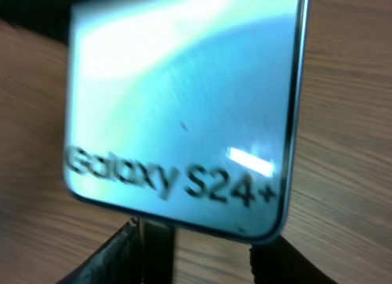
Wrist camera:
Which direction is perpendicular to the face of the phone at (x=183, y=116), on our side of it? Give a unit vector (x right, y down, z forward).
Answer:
[-0.38, 0.03, -0.93]
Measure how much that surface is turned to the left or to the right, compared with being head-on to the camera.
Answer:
Left by 25°
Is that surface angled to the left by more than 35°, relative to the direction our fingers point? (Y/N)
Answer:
N
